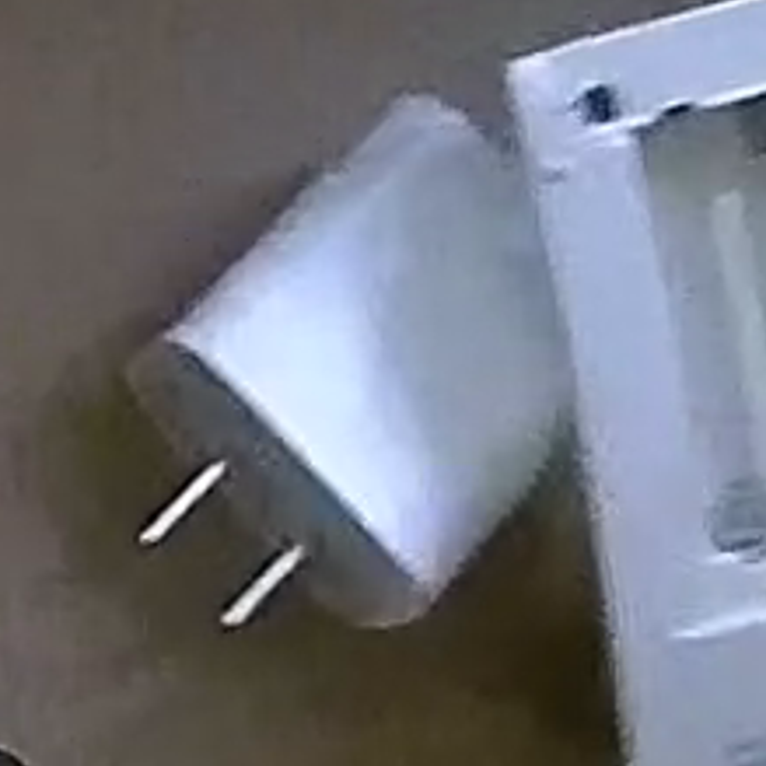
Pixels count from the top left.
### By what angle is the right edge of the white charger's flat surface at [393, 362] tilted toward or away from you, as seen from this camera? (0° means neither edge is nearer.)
away from me by 22°

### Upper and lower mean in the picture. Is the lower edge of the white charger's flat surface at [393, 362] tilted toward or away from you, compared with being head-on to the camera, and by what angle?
toward me by 13°

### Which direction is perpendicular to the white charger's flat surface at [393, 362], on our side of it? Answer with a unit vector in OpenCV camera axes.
x=0.37, y=-0.20, z=-0.91

